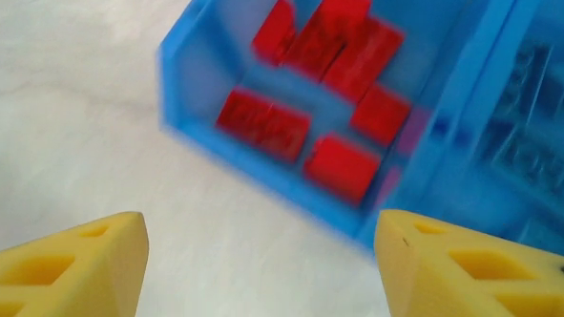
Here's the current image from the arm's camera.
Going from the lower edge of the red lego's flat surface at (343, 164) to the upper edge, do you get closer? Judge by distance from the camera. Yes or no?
No

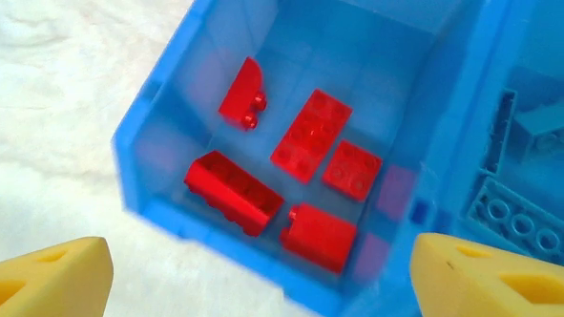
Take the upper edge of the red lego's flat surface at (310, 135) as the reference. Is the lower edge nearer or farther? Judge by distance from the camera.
Nearer

